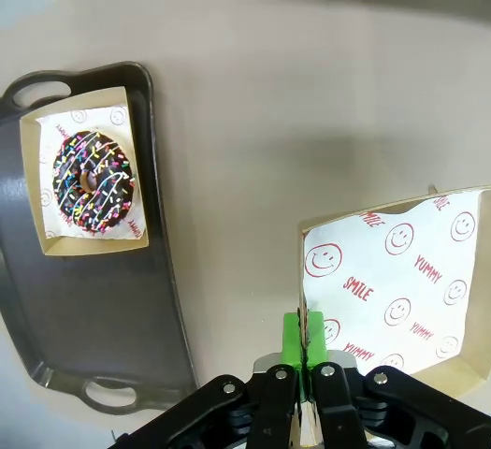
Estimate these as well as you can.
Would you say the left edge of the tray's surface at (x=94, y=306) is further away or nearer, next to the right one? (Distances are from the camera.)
Further away
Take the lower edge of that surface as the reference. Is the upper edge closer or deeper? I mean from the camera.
Closer
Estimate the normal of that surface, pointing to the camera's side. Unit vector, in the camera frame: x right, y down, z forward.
x=-0.13, y=0.29, z=-0.95
